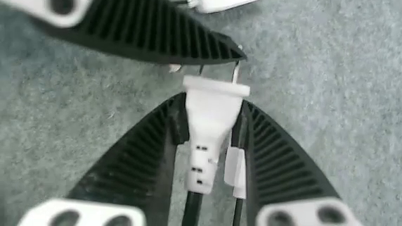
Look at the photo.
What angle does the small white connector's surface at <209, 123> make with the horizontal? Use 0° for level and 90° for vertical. 17°
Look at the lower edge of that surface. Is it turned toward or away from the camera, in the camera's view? away
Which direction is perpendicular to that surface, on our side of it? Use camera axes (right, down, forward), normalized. (-0.01, 0.21, -0.98)
